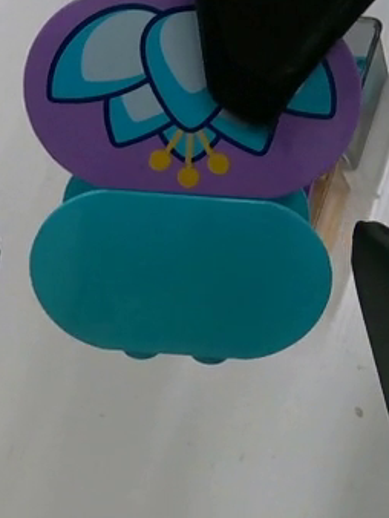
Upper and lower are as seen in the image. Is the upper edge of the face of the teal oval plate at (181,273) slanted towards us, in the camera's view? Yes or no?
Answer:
yes
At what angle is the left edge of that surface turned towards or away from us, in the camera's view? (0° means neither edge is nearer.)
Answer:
5° away from us
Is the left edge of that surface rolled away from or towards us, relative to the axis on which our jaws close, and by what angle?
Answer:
3° away from us
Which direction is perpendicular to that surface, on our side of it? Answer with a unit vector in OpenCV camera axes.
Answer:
(-0.05, 0.48, -0.88)
